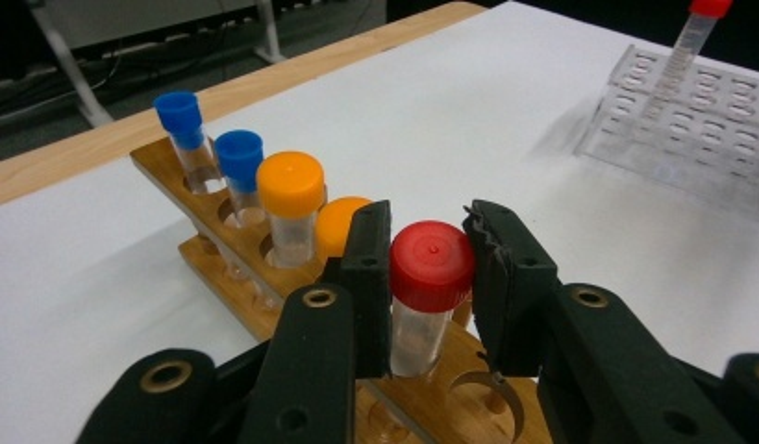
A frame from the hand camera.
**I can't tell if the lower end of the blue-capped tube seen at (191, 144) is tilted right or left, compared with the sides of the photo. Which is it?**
right

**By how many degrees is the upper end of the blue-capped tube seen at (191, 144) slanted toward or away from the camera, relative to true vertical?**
3° toward

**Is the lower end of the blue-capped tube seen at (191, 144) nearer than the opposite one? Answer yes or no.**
no

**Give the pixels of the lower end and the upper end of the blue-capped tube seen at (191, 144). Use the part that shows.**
(210, 192) and (171, 92)

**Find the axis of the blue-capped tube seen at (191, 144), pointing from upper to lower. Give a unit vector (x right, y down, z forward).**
(-0.03, 0.66, 0.75)

